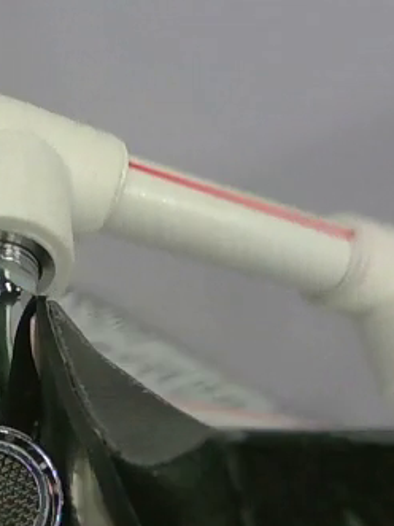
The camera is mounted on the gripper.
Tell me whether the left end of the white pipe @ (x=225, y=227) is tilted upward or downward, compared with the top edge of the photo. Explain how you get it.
Ends: left (x=115, y=194); right (x=349, y=264)
Result: upward

